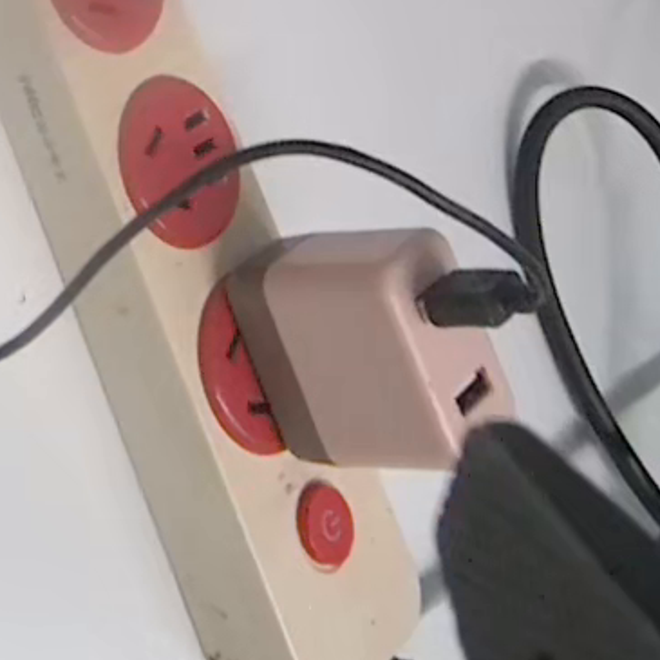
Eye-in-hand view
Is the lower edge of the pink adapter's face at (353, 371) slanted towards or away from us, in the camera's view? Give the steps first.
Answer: Normal (right, down, forward): x=-0.55, y=0.43, z=-0.71
Result: away
